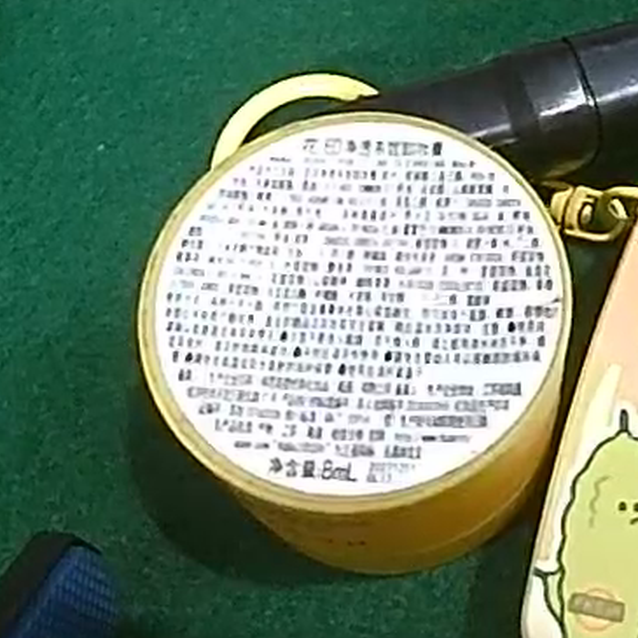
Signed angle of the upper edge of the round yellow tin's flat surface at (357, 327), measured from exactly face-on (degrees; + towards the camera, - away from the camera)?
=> -23
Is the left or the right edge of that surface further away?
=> The left edge
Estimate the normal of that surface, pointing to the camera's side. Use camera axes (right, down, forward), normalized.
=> (-0.19, -0.39, -0.90)
